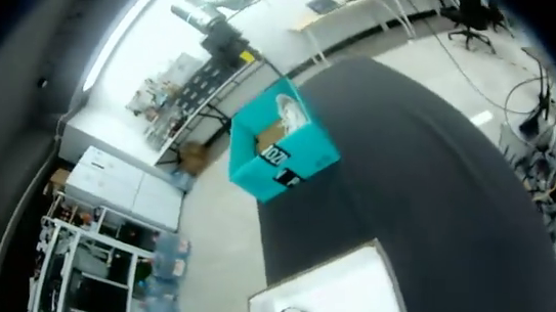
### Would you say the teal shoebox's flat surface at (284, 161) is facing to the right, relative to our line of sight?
Yes.

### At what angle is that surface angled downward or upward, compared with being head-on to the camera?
Down by 40 degrees.

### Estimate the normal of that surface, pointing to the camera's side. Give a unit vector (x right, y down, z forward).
[0.12, 0.61, -0.78]

